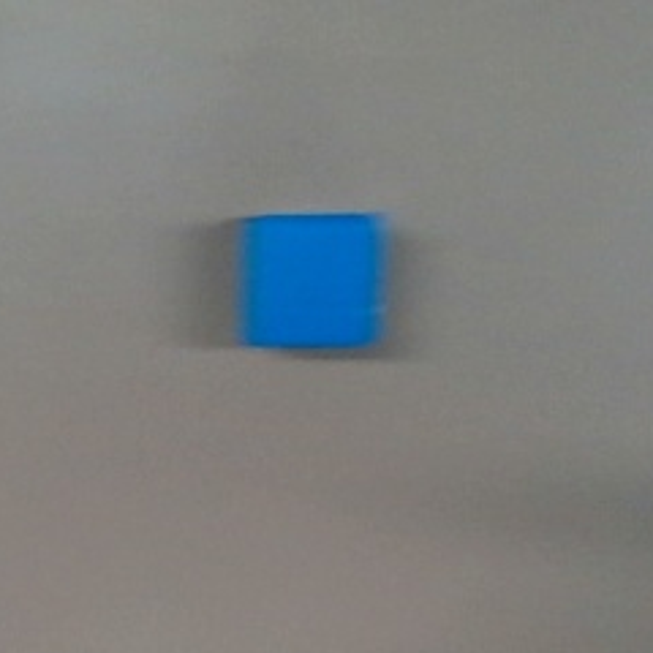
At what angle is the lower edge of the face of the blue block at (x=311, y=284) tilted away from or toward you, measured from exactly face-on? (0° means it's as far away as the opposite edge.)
0 deg.
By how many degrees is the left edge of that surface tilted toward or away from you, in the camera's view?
0 deg.
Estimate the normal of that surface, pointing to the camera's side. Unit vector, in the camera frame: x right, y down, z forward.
(0.01, 0.04, -1.00)
